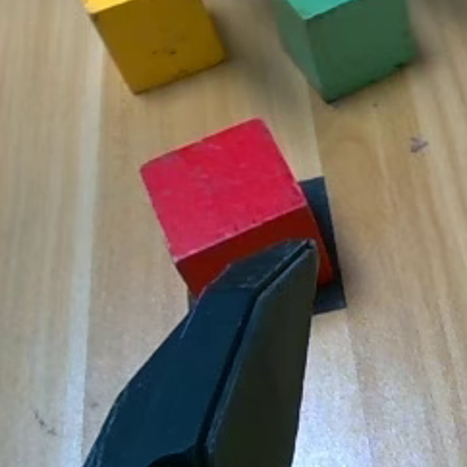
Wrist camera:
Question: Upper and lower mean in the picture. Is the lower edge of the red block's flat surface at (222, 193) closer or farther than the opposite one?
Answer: Closer

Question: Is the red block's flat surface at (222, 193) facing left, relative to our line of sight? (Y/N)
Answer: Y

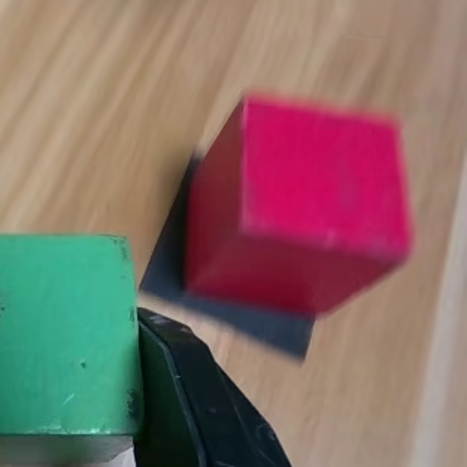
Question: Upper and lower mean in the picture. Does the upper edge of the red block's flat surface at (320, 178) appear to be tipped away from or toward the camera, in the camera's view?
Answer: Away

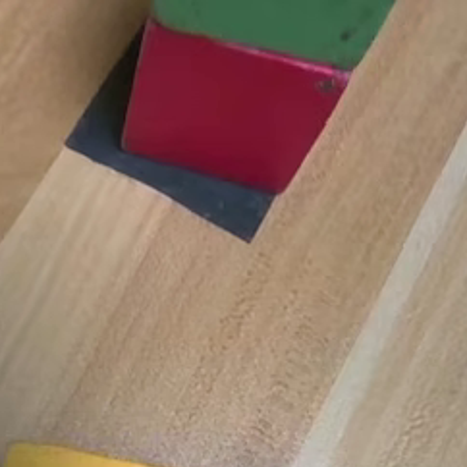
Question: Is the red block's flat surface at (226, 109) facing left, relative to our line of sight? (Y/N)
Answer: Y

